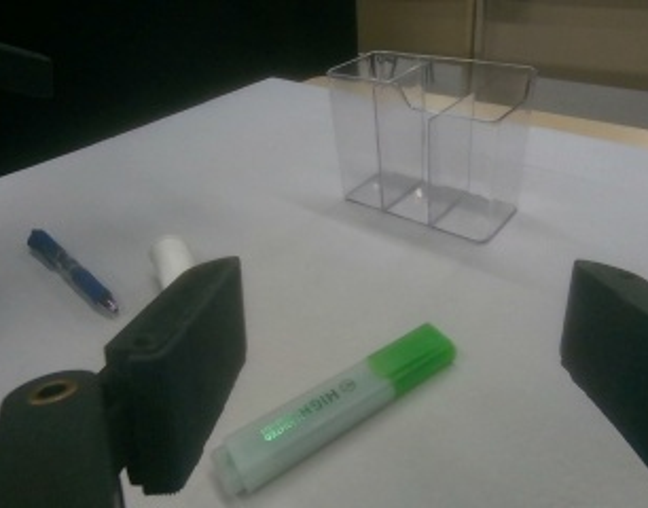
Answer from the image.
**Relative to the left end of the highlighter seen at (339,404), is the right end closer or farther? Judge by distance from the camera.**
farther

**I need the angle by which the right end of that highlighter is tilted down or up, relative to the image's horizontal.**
32° up

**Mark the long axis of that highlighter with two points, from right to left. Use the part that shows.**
(447,337) and (218,477)

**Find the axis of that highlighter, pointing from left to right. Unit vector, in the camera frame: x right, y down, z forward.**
[0.85, -0.38, 0.36]

